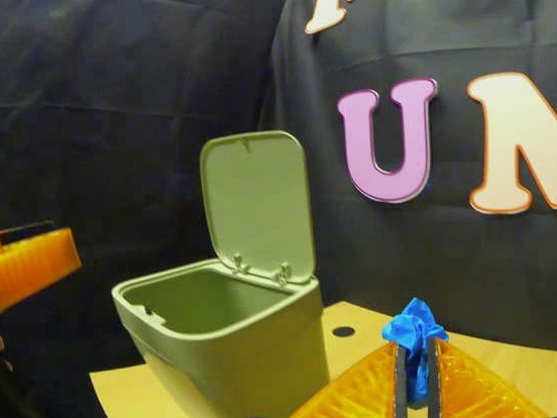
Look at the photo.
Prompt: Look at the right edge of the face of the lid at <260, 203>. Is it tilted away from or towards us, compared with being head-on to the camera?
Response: Towards

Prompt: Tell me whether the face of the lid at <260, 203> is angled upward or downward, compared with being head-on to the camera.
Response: Down

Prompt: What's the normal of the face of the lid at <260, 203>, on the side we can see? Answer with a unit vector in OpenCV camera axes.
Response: x=-0.68, y=0.20, z=-0.70

